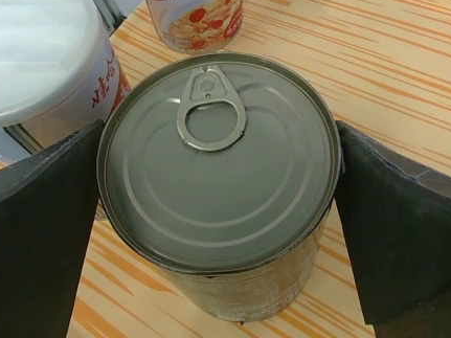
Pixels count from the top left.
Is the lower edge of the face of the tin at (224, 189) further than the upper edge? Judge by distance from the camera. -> No
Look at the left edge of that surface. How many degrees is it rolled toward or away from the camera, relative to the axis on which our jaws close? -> 7° away from the camera
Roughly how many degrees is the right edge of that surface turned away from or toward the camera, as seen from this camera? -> 7° toward the camera
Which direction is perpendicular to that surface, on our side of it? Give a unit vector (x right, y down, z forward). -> (-0.11, -0.40, -0.91)
